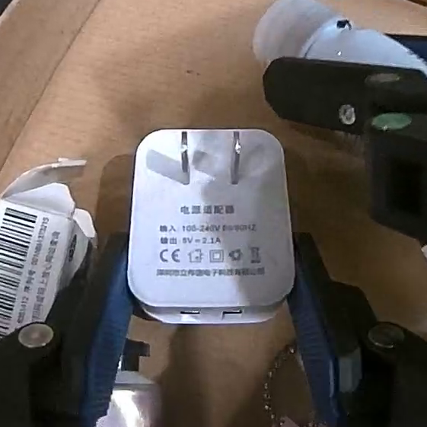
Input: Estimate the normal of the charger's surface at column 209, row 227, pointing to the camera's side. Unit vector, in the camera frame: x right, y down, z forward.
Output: x=-0.01, y=-0.43, z=-0.90
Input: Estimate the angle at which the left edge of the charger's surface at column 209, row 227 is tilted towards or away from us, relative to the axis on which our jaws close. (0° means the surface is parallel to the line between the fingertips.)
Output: 2° away
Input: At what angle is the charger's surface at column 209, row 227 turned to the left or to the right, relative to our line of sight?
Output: 1° left
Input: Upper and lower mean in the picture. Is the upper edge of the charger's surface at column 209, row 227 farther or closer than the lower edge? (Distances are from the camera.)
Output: Farther
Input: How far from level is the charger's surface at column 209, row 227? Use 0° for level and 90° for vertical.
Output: 6°
